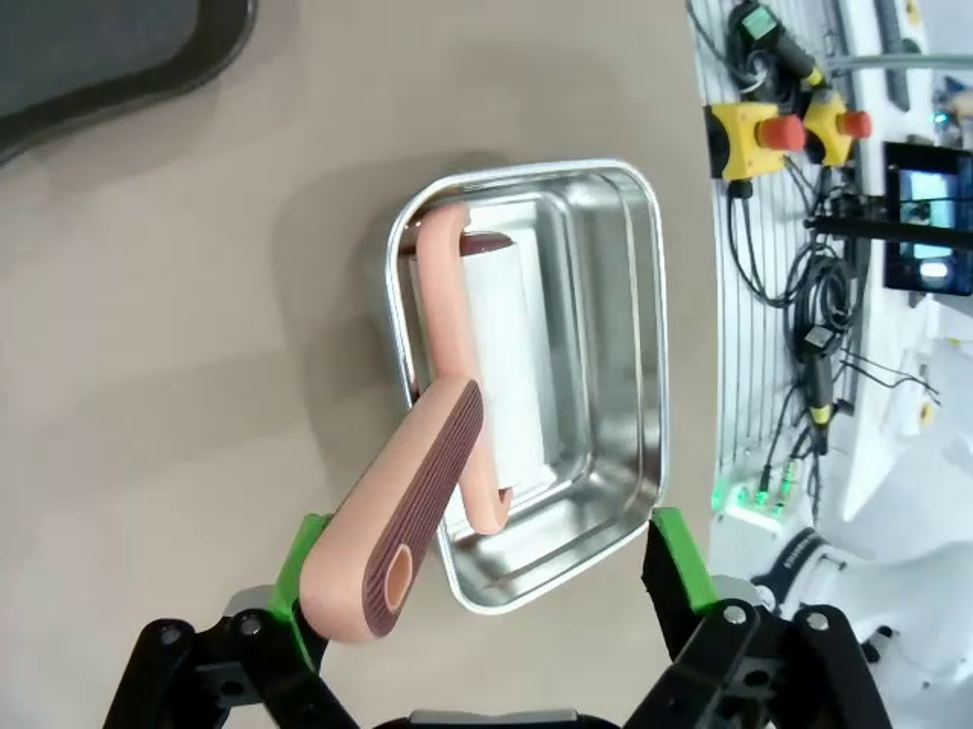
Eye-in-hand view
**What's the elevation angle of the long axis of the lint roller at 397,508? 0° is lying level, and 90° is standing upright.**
48°

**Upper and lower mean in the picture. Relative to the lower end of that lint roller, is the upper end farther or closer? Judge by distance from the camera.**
farther

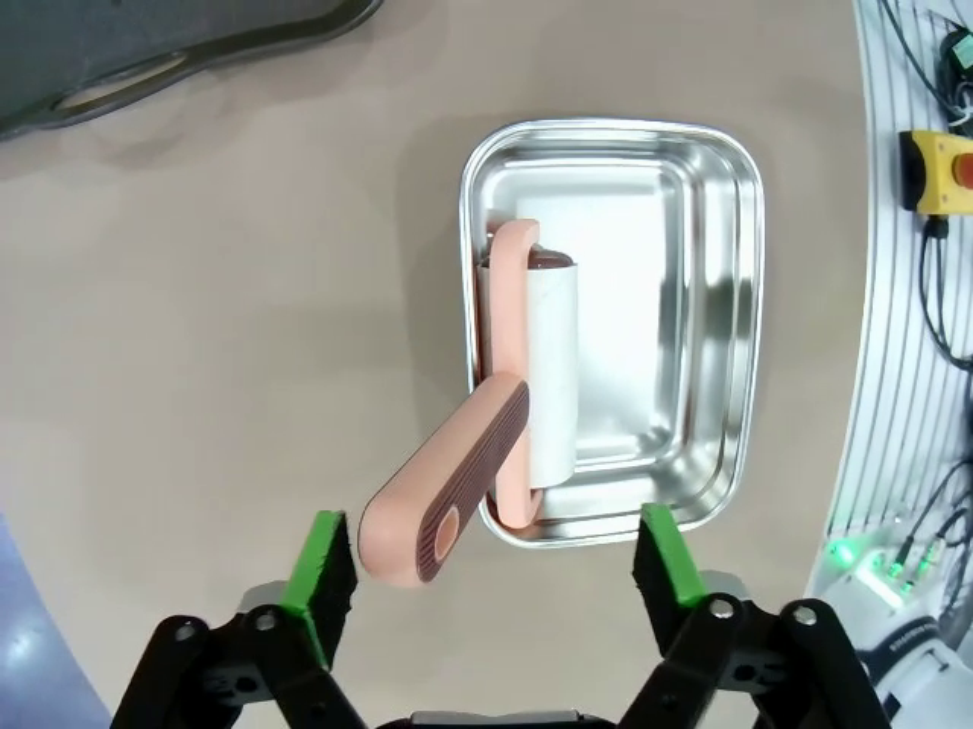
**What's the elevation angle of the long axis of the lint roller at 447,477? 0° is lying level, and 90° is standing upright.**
67°

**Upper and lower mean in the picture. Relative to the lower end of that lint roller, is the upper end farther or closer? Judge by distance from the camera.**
farther

